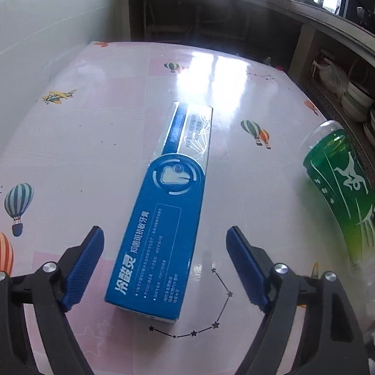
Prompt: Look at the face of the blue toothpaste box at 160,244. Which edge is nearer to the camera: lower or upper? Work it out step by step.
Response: Normal (right, down, forward): (0.12, -0.53, -0.84)
Result: lower

